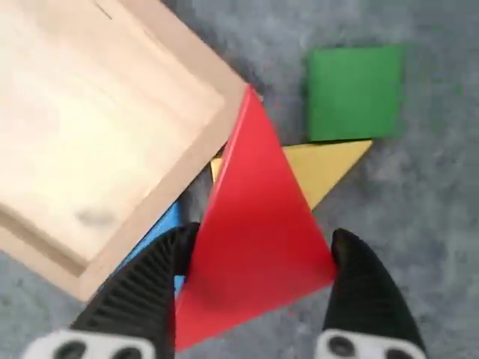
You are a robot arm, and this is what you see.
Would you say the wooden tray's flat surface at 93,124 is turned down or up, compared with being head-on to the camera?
Down.
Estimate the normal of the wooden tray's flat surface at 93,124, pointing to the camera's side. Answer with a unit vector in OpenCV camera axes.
x=0.05, y=0.30, z=-0.95
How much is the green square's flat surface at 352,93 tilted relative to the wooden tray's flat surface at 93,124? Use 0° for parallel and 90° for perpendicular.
2°.
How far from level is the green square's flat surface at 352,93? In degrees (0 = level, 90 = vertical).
2°.
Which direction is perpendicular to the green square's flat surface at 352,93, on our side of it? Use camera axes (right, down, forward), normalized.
x=0.04, y=0.26, z=-0.96
